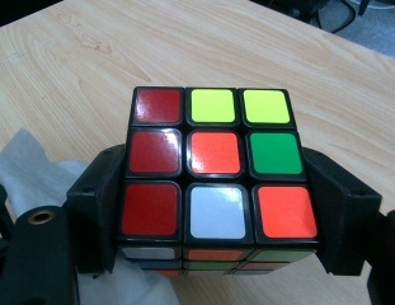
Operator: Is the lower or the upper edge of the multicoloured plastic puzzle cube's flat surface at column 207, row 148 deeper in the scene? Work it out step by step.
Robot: Normal (right, down, forward): [0.06, -0.52, -0.85]
Result: Upper.
